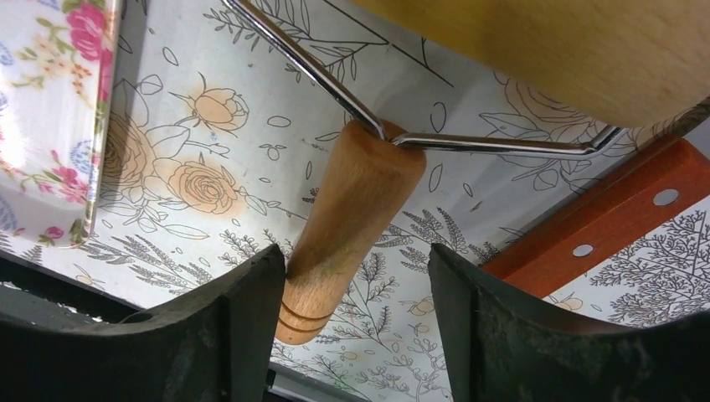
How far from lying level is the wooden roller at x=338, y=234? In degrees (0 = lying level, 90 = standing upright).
2 degrees

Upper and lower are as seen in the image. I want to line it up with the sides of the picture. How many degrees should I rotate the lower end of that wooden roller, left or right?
Turn it 26 degrees right

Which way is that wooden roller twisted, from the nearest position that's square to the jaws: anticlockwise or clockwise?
Clockwise

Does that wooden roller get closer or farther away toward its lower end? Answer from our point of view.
Farther away

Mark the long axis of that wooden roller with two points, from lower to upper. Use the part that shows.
x=286, y=343 and x=387, y=132

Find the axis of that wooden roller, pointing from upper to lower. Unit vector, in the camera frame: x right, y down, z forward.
x=-0.35, y=0.73, z=0.59

